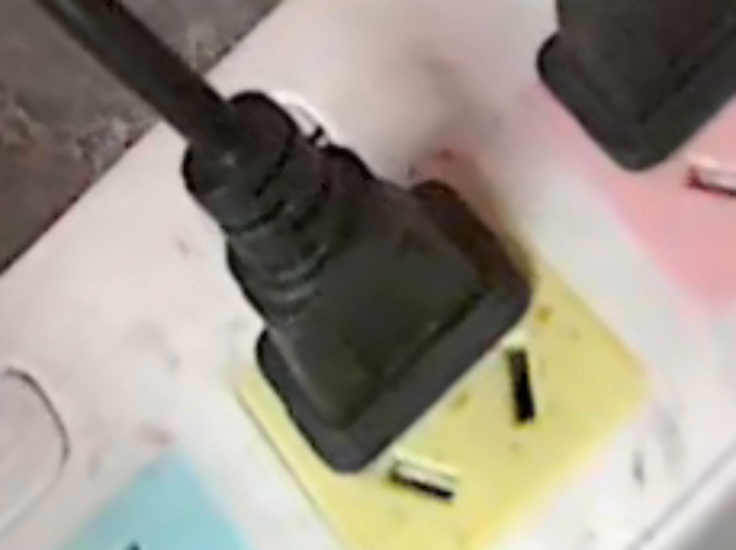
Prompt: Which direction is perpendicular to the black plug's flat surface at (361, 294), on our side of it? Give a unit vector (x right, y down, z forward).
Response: (0.20, 0.17, -0.96)

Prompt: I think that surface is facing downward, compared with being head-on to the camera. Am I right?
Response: Yes

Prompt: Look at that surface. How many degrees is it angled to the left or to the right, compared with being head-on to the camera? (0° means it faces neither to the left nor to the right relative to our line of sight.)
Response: To the right by 12 degrees

